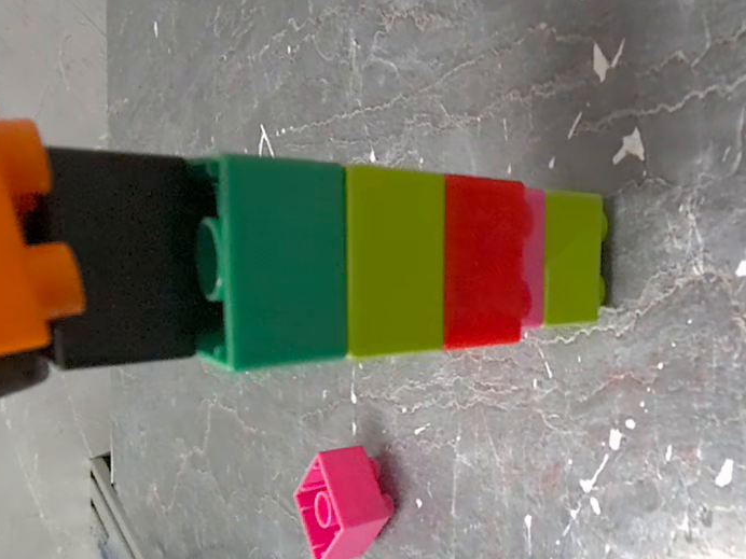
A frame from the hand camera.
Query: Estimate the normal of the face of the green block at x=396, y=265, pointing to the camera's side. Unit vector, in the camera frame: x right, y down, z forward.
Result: (0.51, 0.07, -0.85)
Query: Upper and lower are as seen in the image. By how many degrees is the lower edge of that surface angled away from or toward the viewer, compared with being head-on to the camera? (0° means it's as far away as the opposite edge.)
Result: 4 degrees away from the viewer
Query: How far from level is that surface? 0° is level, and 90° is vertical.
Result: 86 degrees
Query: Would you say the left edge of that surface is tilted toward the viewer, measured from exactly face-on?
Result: yes
